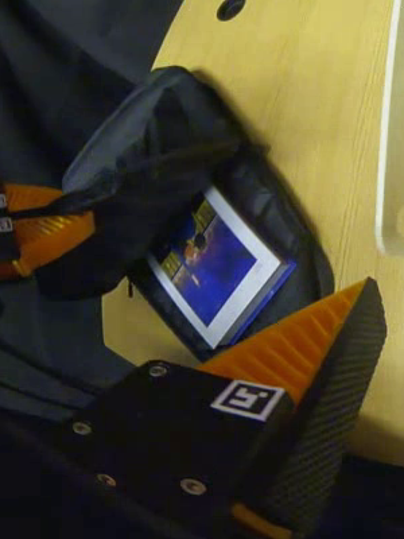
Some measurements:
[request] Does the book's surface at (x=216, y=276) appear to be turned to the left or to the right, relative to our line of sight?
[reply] left
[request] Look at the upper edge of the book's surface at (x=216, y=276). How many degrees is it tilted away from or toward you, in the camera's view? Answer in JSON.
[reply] {"direction": "toward", "degrees": 6}
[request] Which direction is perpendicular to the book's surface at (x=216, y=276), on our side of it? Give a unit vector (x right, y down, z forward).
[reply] (-0.73, 0.06, -0.68)
